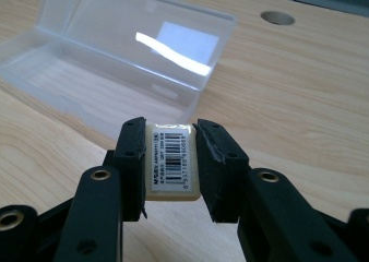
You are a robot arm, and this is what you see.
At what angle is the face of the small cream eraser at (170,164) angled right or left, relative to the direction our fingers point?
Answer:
Right by 3 deg.
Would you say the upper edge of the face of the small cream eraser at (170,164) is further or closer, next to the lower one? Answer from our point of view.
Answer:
Further.
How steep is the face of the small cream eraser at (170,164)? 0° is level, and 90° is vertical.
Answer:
14 deg.
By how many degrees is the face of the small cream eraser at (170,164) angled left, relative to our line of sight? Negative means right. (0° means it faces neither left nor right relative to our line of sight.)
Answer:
-7
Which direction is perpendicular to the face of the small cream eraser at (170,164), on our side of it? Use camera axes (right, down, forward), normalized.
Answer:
[0.16, -0.46, -0.87]
